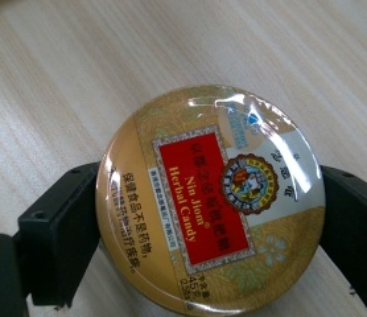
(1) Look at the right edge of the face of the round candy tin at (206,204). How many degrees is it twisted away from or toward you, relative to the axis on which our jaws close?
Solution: Away by 2°
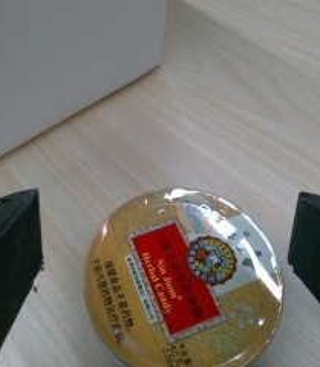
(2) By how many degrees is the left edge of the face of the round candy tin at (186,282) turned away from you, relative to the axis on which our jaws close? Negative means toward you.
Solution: 4
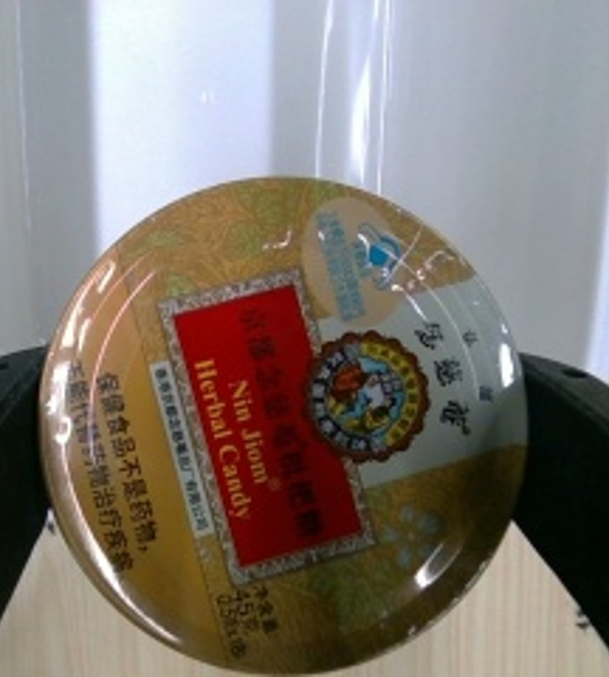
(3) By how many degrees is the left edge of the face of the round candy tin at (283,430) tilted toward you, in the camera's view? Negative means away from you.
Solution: 10
